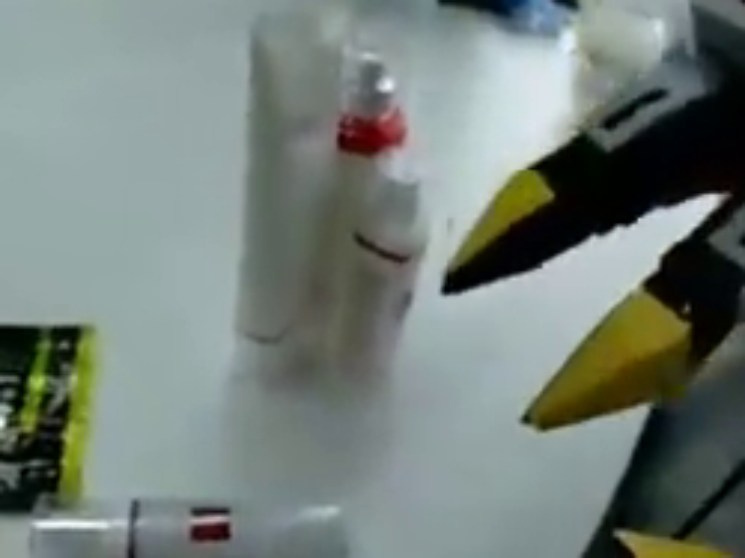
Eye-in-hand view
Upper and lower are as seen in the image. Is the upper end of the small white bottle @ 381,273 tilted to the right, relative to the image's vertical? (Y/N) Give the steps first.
Ends: upper 406,169; lower 353,376
Result: Y
